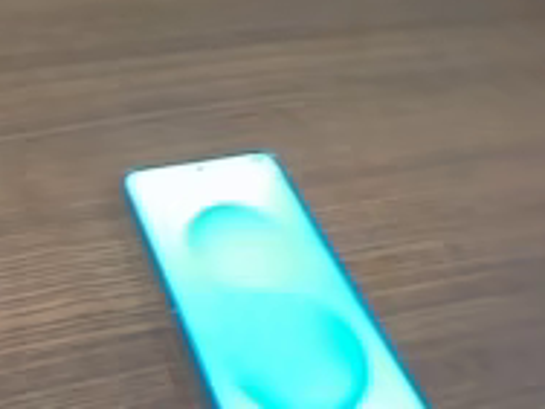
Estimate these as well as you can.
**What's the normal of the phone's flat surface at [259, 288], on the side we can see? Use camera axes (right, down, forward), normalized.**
x=0.17, y=-0.70, z=-0.69

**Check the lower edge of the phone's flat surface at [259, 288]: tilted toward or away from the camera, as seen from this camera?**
toward

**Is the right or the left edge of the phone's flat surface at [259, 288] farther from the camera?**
the right edge

